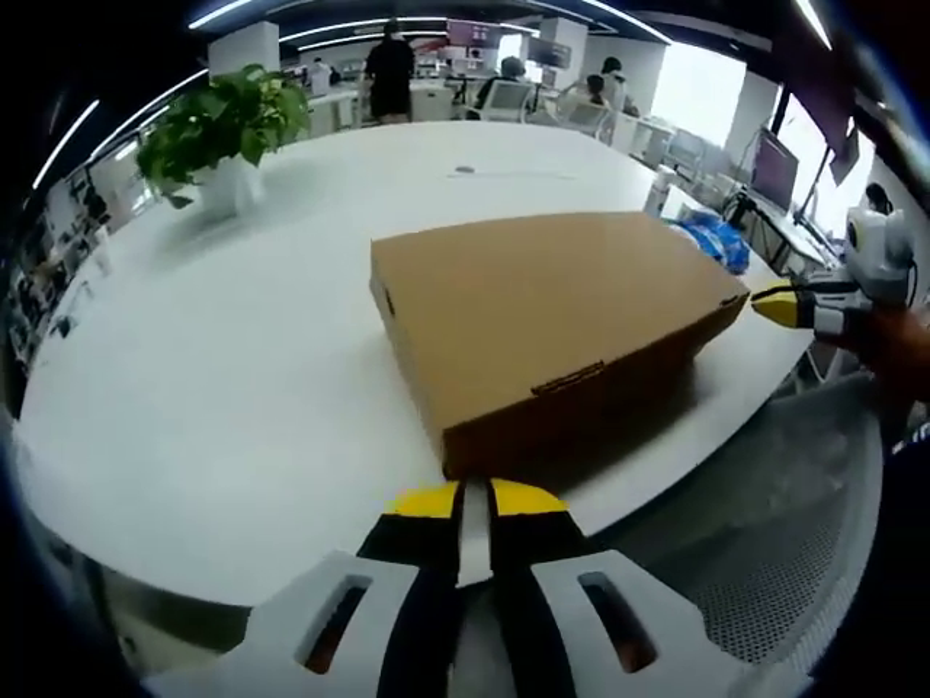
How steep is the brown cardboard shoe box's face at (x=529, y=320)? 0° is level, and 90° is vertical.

3 degrees

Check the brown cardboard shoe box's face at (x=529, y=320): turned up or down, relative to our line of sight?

up

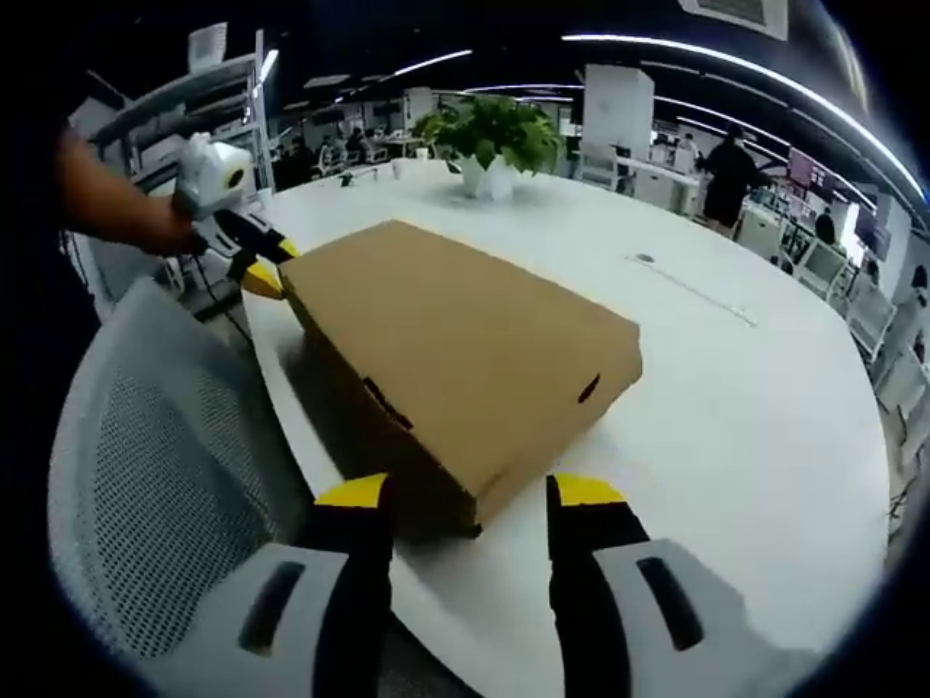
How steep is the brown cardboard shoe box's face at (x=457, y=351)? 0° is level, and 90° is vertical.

4 degrees

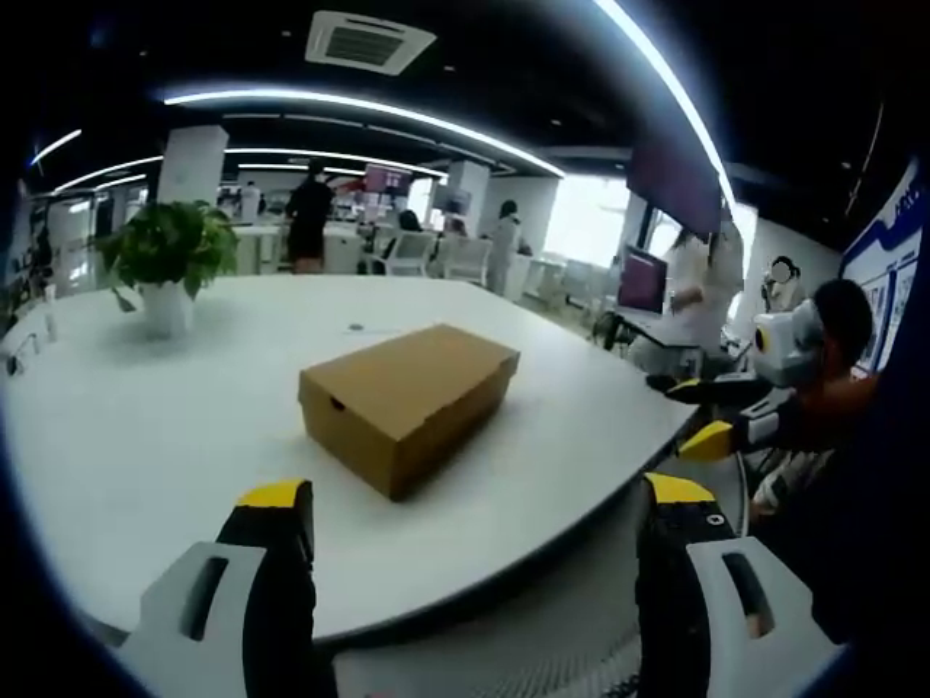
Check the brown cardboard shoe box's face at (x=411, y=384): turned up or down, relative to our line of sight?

up

